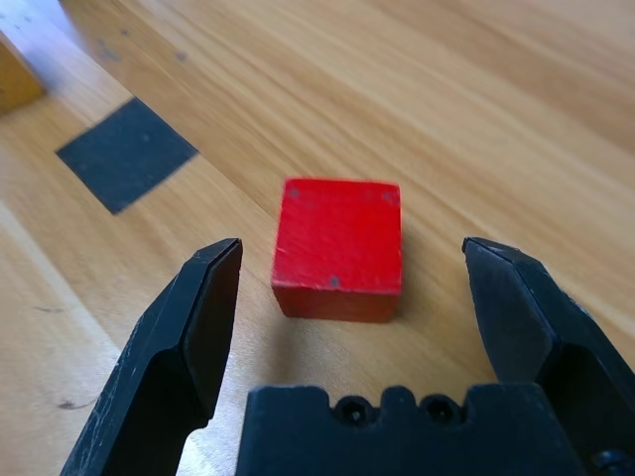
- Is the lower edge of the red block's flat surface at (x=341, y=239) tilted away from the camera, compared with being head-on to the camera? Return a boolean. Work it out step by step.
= Normal (right, down, forward): [-0.03, -0.41, -0.91]
Result: false
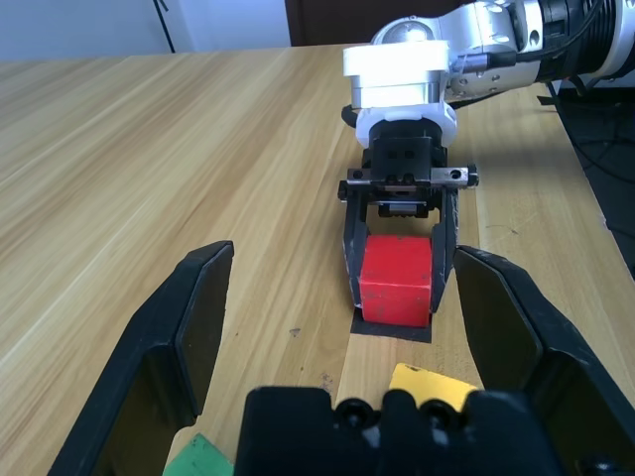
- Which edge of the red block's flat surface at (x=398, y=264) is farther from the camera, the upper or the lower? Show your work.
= Normal (right, down, forward): [-0.12, -0.72, -0.69]
Result: upper
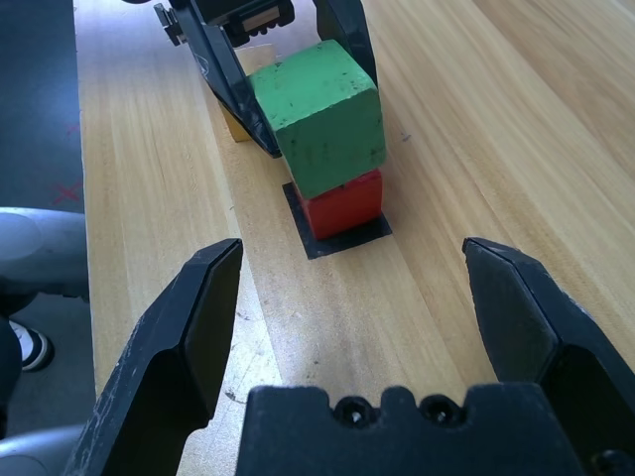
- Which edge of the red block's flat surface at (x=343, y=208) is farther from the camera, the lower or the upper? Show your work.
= Normal (right, down, forward): [0.34, 0.82, -0.46]
Result: lower
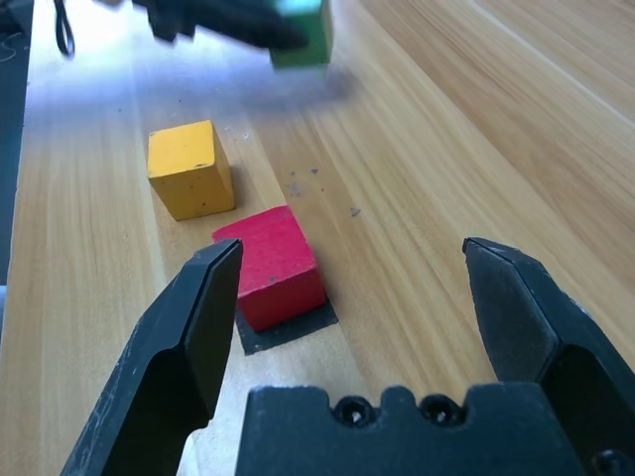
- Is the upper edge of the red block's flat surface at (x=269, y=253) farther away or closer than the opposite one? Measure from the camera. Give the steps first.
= Normal (right, down, forward): [-0.07, -0.56, -0.83]
Result: farther away
